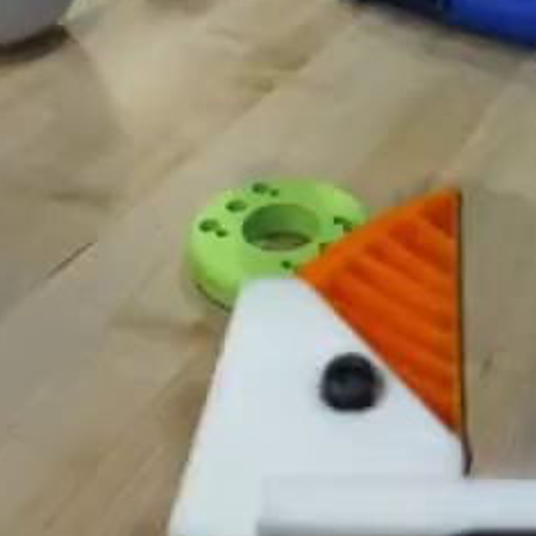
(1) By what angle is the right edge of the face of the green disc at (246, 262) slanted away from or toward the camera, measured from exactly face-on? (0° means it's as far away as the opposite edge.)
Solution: Toward by 7 degrees
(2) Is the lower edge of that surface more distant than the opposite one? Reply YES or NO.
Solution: NO
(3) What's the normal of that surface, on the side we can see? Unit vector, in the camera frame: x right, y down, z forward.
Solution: [-0.07, -0.75, -0.66]
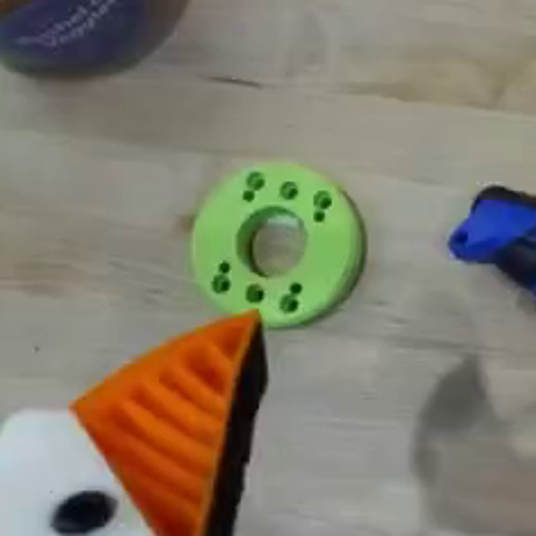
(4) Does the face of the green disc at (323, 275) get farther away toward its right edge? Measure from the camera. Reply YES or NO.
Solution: NO
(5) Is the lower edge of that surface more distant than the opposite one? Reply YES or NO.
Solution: NO
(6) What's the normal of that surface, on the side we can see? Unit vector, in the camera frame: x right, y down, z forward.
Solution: [-0.29, -0.17, -0.94]
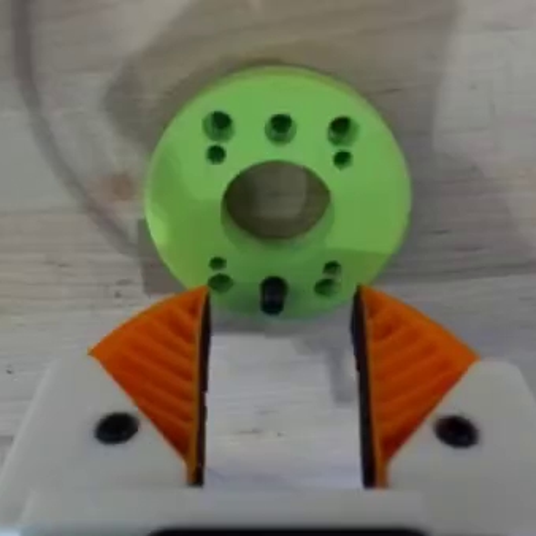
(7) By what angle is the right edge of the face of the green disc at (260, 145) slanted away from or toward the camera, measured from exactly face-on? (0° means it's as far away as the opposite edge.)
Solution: Toward by 2 degrees
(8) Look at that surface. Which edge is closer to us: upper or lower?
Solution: Upper
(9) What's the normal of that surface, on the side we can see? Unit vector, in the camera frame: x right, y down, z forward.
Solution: [-0.02, 0.49, -0.87]
